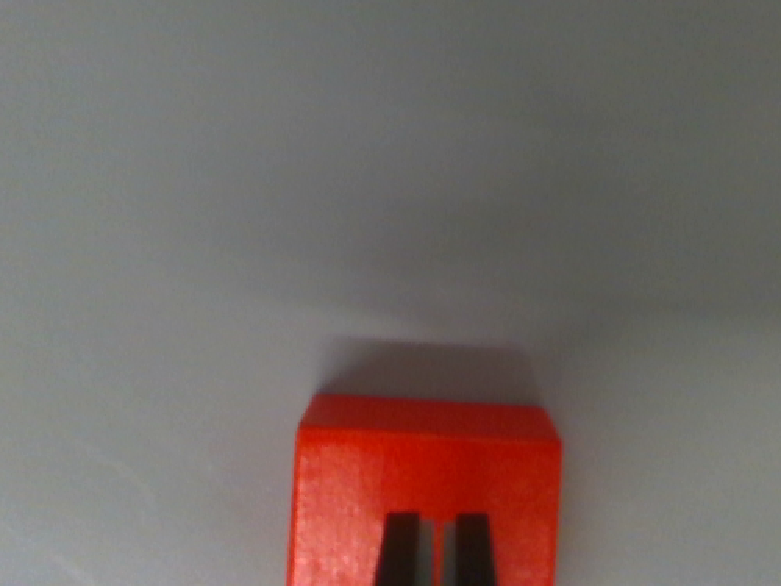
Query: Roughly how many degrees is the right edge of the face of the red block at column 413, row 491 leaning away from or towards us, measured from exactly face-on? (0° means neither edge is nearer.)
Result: 0 degrees
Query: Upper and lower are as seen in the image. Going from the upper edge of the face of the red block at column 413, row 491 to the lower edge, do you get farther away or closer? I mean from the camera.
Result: Farther away
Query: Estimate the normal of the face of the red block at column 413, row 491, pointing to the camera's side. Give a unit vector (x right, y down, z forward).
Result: [-0.02, 0.08, -1.00]
